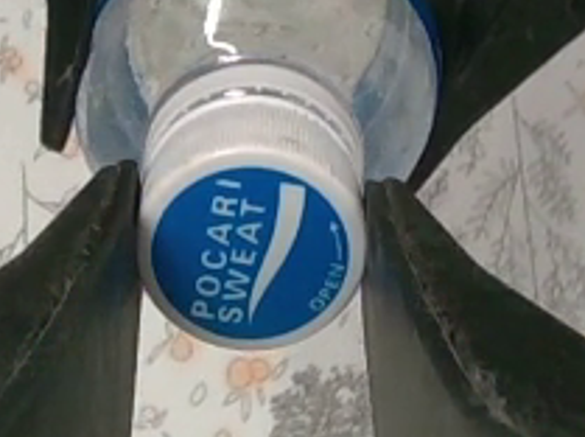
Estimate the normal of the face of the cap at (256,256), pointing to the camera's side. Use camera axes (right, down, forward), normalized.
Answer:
x=0.01, y=0.49, z=-0.87
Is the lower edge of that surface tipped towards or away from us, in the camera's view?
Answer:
away from us
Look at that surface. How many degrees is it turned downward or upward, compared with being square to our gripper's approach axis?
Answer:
upward by 28 deg
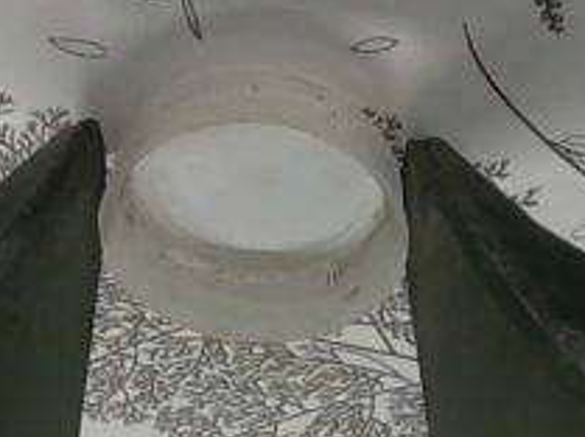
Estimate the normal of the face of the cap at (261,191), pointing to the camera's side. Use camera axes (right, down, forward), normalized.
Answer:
x=-0.05, y=0.73, z=-0.68
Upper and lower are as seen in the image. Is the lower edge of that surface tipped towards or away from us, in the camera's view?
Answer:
away from us
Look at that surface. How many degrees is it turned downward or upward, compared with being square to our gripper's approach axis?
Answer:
upward by 13 deg
